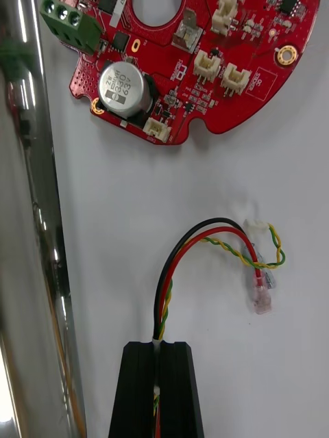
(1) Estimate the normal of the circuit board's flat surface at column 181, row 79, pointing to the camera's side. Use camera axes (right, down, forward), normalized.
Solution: [-0.17, 0.18, -0.97]
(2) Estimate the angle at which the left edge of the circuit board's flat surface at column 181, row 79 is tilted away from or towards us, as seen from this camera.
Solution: Away by 7 deg
